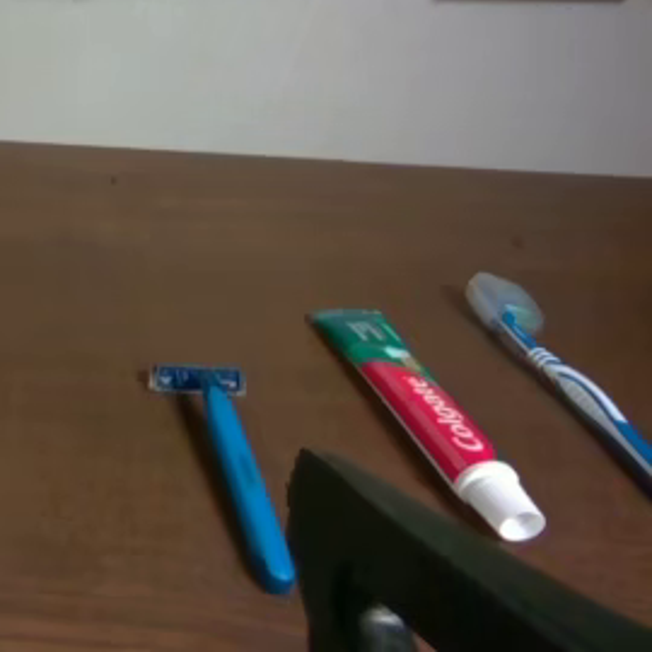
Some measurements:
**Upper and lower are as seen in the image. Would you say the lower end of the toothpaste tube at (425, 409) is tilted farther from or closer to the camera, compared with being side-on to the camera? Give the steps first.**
Ends: lower (530, 537); upper (337, 300)
Axis, upper to lower (right, down, forward): x=0.34, y=0.54, z=-0.77
Result: Closer to the camera

